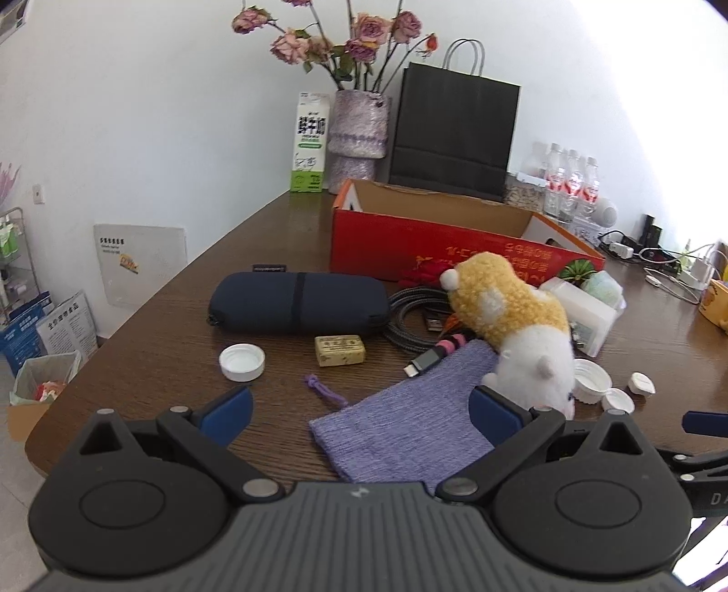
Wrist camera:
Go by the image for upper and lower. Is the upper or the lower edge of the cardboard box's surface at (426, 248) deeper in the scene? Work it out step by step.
Normal (right, down, forward): x=-0.04, y=0.53, z=-0.85
Result: lower
